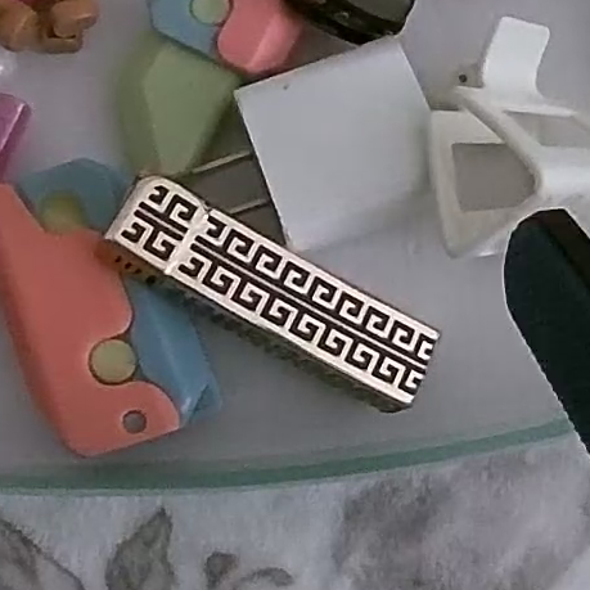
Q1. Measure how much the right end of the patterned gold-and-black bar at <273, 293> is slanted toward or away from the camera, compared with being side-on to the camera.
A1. 13° away from the camera.

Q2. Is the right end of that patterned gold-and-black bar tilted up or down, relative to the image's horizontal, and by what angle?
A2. 29° down.

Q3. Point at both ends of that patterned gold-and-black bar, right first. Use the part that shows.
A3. <428, 375> and <121, 203>

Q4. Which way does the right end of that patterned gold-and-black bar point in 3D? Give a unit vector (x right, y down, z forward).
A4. [0.84, 0.49, 0.23]

